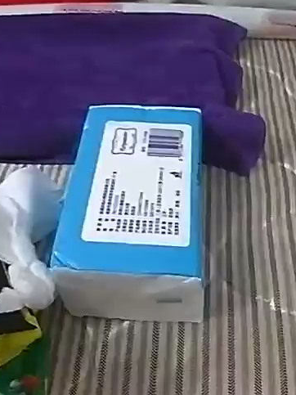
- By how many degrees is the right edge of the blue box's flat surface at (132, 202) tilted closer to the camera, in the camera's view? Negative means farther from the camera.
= 3
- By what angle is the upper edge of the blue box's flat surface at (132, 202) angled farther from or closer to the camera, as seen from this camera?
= 42 deg farther
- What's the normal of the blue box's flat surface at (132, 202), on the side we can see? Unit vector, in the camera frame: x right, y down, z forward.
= [-0.02, -0.68, -0.74]
